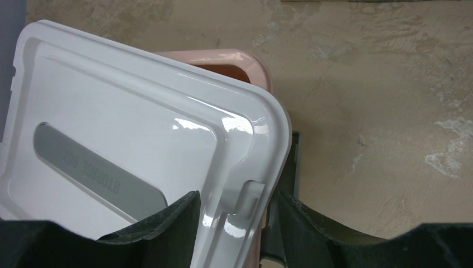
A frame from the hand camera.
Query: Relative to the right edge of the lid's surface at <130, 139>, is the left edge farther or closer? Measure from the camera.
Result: Farther
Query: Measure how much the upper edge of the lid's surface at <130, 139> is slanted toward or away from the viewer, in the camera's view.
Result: 1° toward the viewer
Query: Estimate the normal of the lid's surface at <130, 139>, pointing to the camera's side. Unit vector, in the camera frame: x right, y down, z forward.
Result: [-0.39, -0.01, -0.92]
